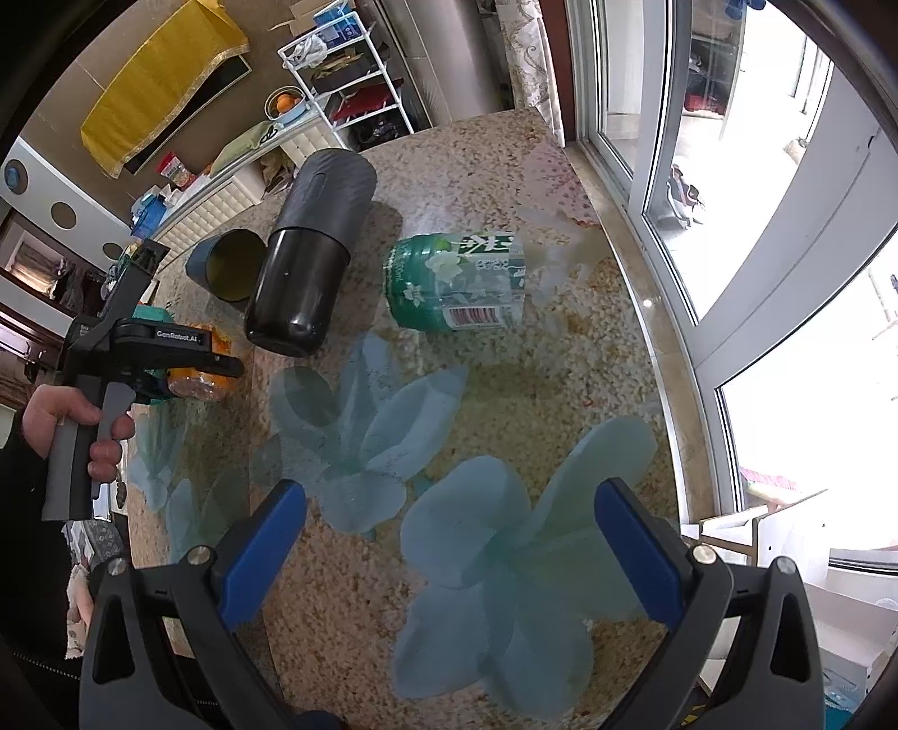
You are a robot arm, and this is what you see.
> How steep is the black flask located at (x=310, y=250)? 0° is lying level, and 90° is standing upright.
6 degrees
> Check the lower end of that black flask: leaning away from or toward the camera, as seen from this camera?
toward the camera
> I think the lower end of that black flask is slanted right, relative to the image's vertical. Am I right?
no
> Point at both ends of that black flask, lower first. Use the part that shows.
(x=282, y=354) and (x=350, y=150)
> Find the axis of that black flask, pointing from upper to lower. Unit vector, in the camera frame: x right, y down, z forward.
[-0.15, 0.97, -0.18]
